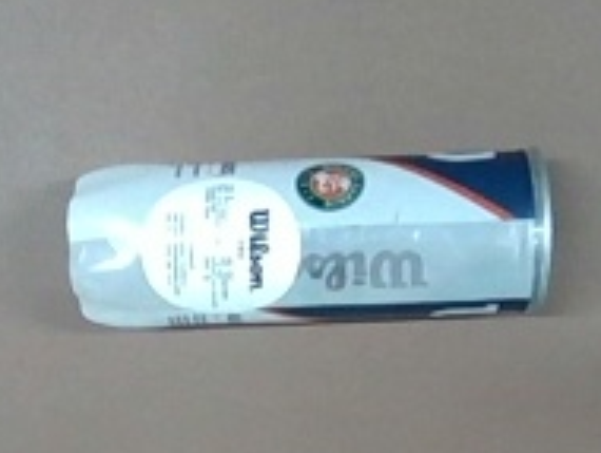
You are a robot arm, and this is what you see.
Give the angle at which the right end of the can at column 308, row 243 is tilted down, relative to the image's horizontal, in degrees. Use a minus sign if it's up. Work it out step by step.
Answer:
Ends: right column 552, row 227; left column 69, row 260
Result: -4
